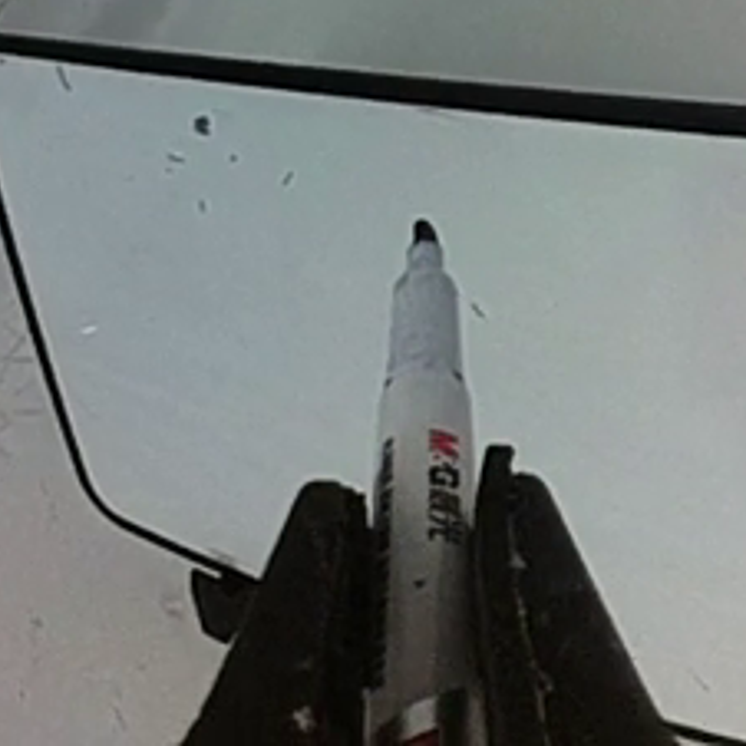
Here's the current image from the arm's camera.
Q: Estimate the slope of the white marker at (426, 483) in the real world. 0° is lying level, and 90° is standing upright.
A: 27°
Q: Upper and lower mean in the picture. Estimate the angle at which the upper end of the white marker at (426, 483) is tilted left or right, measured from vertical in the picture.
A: 0°
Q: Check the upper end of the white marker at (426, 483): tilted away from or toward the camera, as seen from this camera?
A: Away
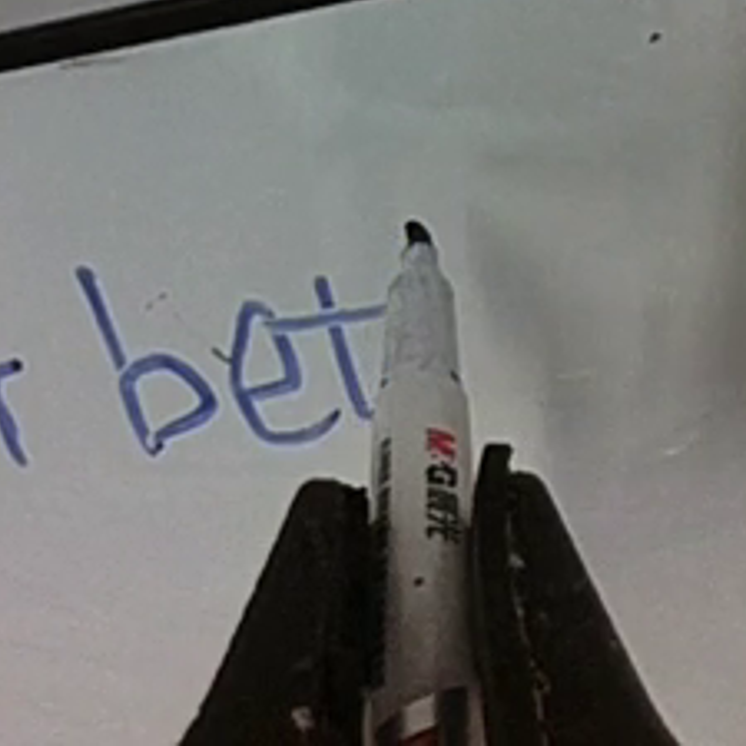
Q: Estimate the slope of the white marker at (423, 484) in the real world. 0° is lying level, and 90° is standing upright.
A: 33°
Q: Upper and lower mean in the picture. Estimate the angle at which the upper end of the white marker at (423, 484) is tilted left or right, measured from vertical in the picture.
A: Left by 1°
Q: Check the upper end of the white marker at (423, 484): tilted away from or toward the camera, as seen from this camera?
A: Away
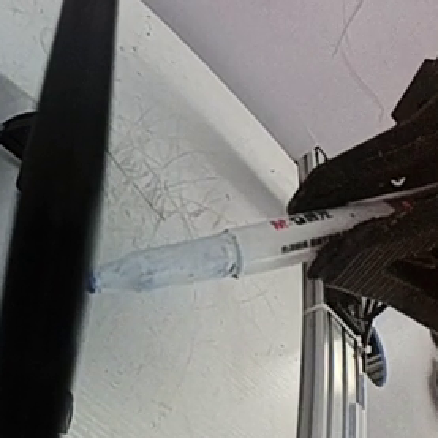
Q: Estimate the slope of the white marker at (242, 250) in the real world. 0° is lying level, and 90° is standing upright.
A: 37°
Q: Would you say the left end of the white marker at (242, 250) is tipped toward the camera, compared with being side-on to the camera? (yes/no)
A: Yes
